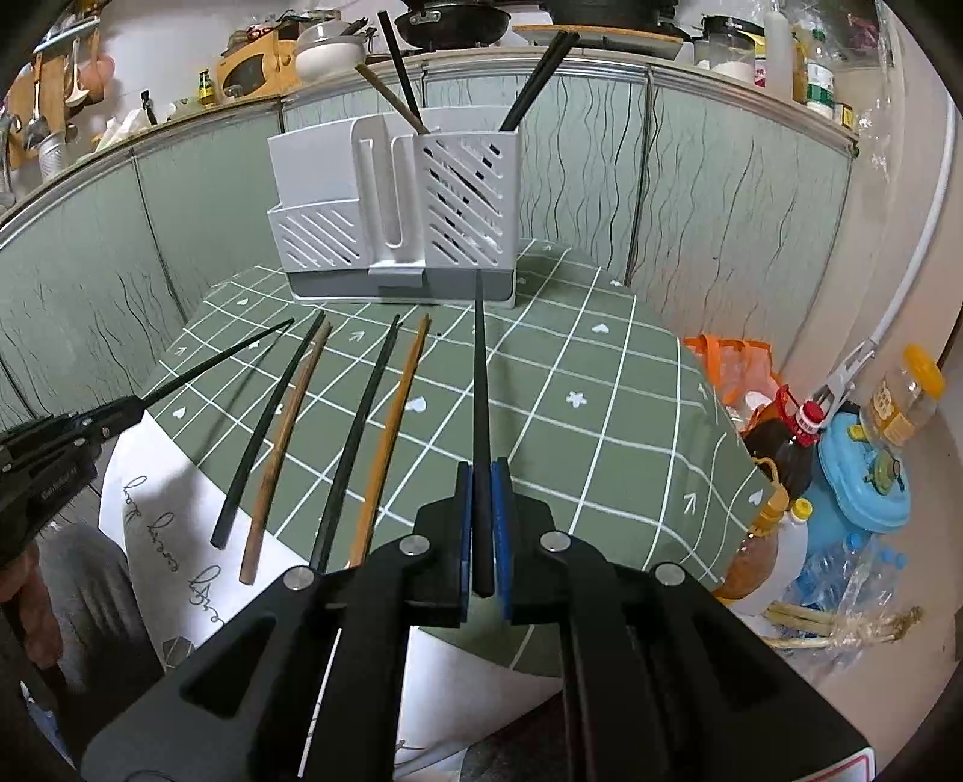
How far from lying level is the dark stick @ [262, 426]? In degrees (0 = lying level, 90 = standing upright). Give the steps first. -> Ends: upper [323, 310]; lower [216, 547]
Axis, lower to upper (right, down, forward): x=0.01, y=-0.71, z=0.70
Up: x=-0.01, y=-0.71, z=-0.70
Result: 1 degree.
